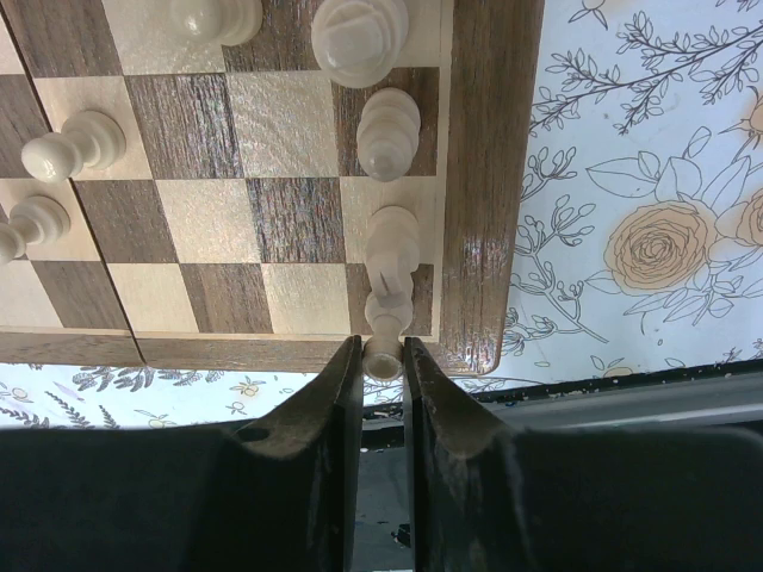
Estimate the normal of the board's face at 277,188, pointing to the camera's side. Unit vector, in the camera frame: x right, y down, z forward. x=-0.07, y=0.53, z=-0.85
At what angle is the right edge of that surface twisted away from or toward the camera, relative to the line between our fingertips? toward the camera by 3 deg
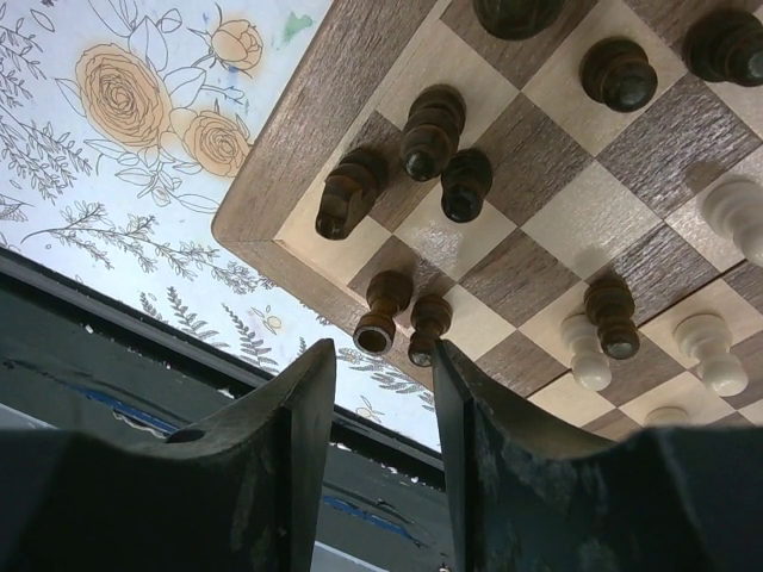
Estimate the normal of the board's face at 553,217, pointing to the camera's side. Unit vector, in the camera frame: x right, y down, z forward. x=-0.22, y=0.55, z=-0.81
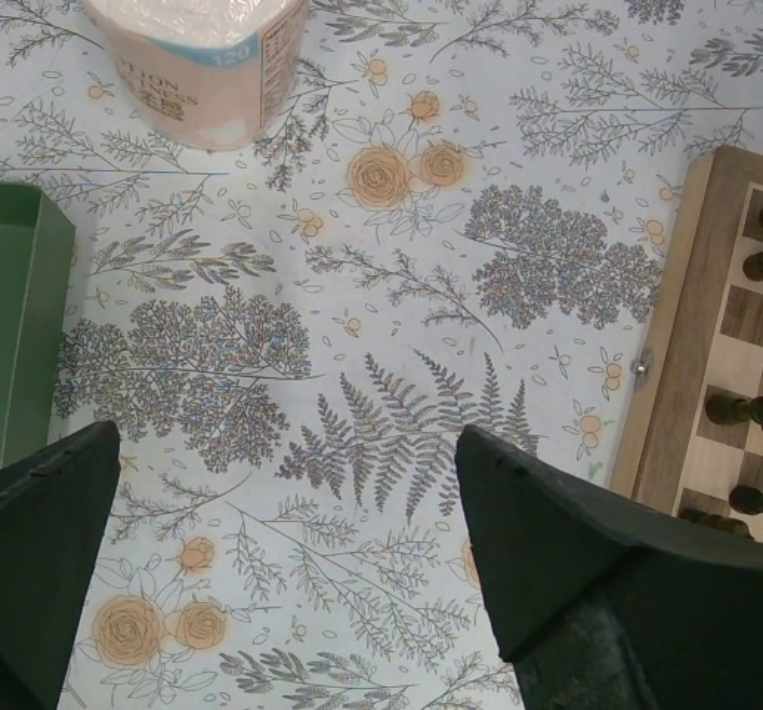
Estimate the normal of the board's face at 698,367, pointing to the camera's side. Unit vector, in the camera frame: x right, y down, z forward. x=0.19, y=-0.10, z=-0.98
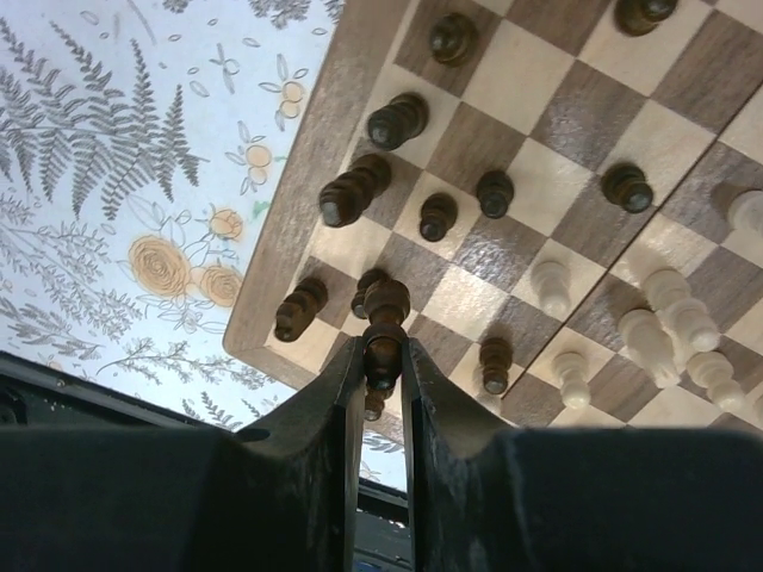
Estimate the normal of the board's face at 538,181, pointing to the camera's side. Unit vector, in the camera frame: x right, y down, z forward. x=-0.22, y=0.43, z=-0.88
